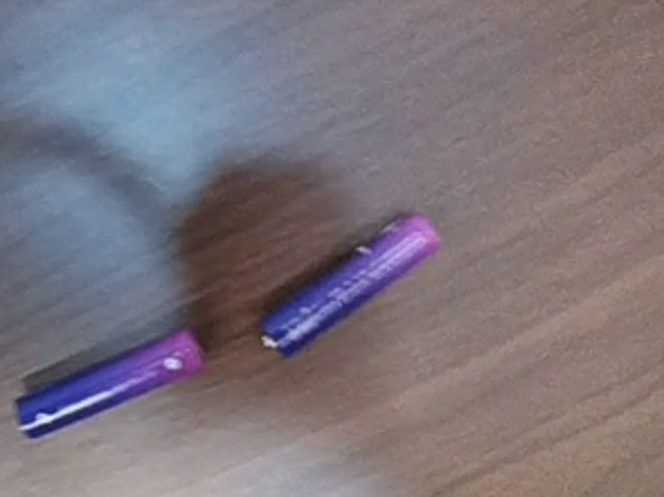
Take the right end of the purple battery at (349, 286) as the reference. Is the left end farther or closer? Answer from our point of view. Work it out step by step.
Ends: left (267, 345); right (431, 224)
Axis, right to left (right, down, forward): [-0.80, 0.58, -0.15]
Result: Closer
